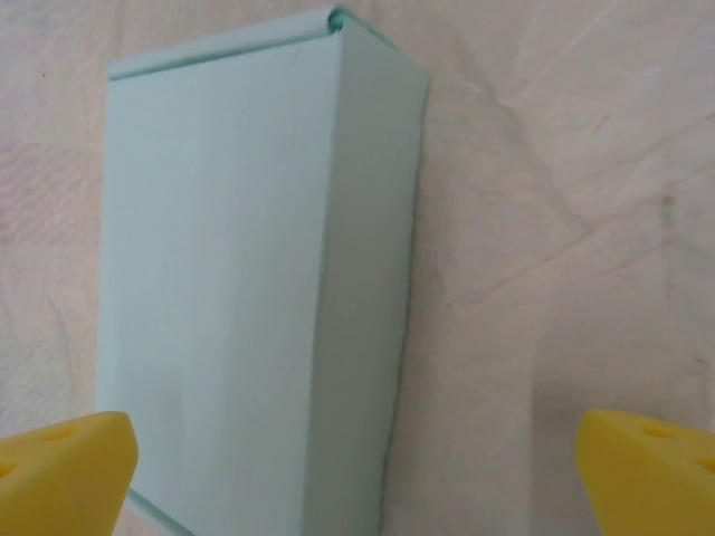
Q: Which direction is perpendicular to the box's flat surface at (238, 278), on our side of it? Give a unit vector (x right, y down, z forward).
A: [-0.54, 0.04, -0.84]
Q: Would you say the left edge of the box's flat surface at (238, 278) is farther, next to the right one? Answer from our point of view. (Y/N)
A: Y
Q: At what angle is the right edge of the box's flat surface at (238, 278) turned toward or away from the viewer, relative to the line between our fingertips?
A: toward by 33 degrees
